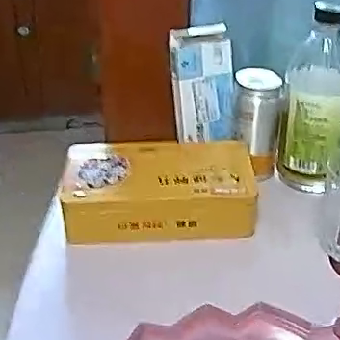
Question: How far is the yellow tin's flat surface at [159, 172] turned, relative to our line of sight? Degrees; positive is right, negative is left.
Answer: -2

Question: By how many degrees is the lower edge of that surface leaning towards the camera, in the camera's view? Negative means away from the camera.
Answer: 56

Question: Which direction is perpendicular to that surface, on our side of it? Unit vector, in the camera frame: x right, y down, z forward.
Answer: x=-0.01, y=-0.83, z=-0.55

